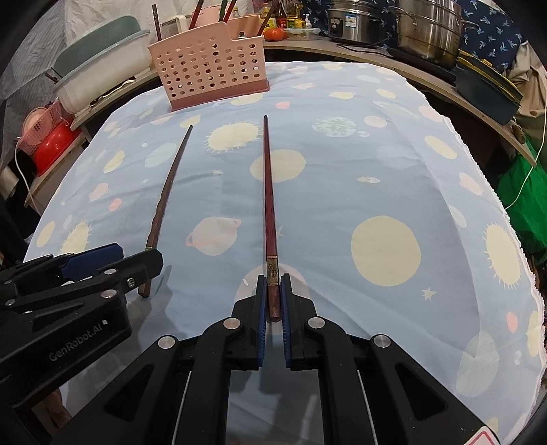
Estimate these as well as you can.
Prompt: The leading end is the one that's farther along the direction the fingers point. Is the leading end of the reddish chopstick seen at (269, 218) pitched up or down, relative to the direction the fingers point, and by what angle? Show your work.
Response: Ends: upper (265, 115); lower (275, 321)
Axis, lower to upper (right, down, forward): (-0.05, -0.79, 0.61)
Fingers: (0.00, -0.22, 0.98)
Result: 40° up

